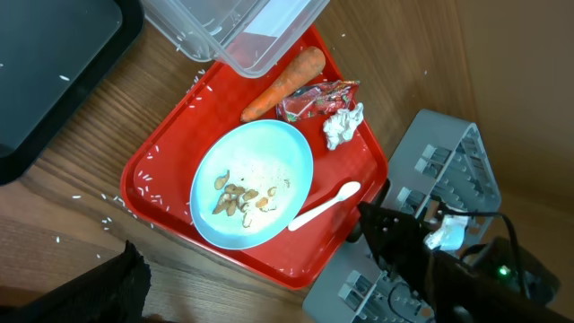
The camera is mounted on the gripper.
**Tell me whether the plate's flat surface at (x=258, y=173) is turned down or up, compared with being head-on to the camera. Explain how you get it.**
Normal (right, down, forward): [0.56, 0.32, -0.76]
Result: down

